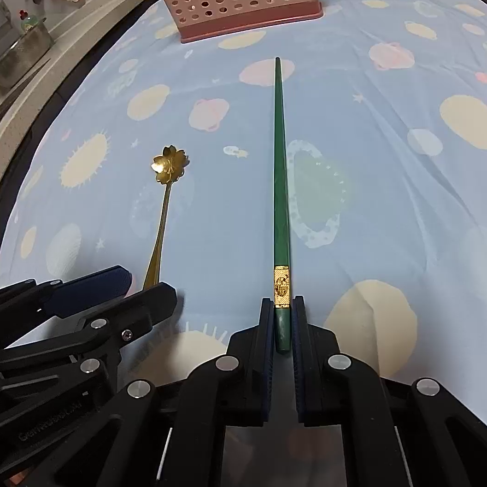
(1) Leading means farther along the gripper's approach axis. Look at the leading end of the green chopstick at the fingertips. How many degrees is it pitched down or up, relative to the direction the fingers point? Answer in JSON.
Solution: {"direction": "up", "degrees": 48}
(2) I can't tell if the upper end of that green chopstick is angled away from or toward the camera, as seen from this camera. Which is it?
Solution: away
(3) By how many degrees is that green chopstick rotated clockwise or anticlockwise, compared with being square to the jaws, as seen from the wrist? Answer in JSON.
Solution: {"direction": "anticlockwise", "degrees": 2}
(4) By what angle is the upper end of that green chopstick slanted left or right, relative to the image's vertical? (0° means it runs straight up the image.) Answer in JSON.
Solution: {"direction": "left", "degrees": 1}
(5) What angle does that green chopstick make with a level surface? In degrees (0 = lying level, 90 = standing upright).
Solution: 3°
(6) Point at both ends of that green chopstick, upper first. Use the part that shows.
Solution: (278, 57) and (283, 354)
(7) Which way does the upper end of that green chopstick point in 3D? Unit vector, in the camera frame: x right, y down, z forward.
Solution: (0.04, -0.90, 0.43)
